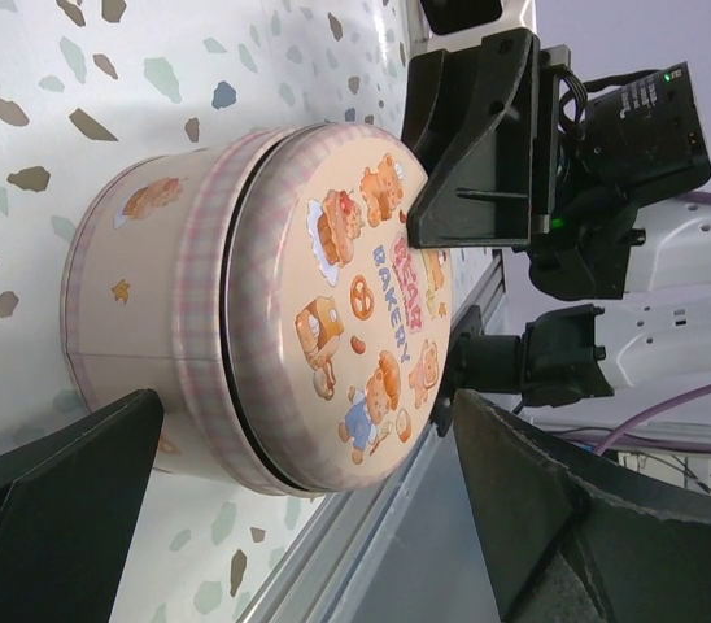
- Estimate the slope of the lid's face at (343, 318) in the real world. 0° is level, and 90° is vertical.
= 5°.
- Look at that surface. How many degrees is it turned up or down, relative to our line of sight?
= Down by 1°.
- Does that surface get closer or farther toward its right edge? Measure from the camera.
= Farther.
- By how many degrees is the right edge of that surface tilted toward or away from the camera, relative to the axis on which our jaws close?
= Away from the camera by 55°.
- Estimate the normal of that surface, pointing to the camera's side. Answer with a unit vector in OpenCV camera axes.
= (0.85, 0.00, -0.53)
